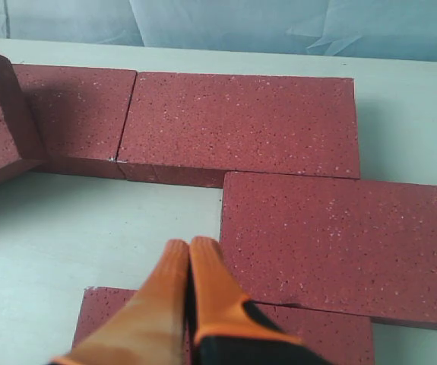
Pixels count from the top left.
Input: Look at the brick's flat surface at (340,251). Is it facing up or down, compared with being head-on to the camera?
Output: Up
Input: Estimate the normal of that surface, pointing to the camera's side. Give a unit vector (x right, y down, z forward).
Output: (-0.04, -0.39, -0.92)
